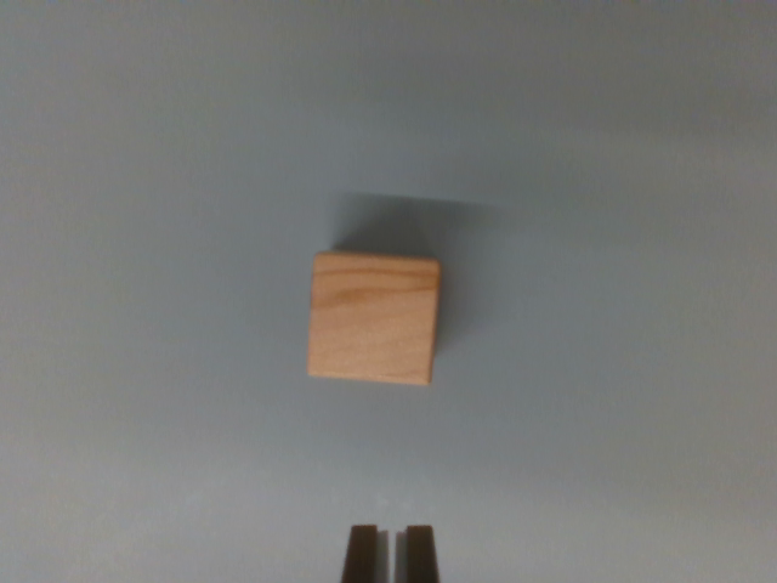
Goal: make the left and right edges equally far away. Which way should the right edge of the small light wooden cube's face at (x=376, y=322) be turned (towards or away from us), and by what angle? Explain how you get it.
Normal (right, down, forward): (-0.07, 0.08, -0.99)
Result: Turn it away from us by 5°.
